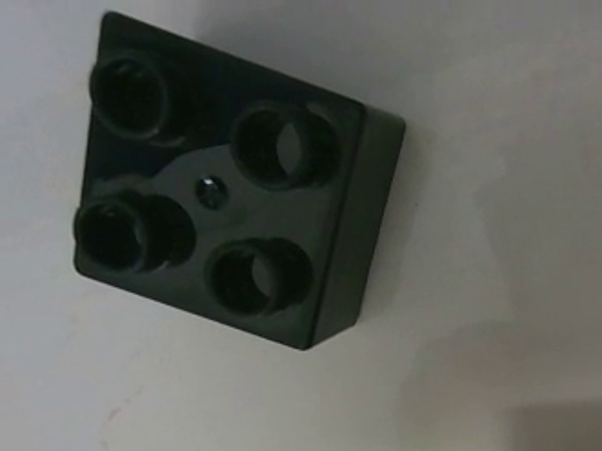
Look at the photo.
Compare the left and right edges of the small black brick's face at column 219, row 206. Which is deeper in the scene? The left edge
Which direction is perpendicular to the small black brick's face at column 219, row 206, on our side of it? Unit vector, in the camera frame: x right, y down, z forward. (-0.31, 0.05, -0.95)
